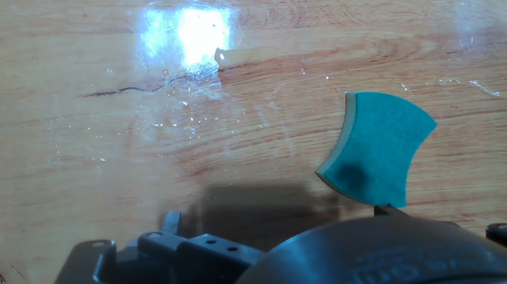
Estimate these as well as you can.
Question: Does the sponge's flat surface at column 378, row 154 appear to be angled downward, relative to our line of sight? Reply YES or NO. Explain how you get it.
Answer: Normal (right, down, forward): (-0.01, 0.12, -0.99)
Result: YES

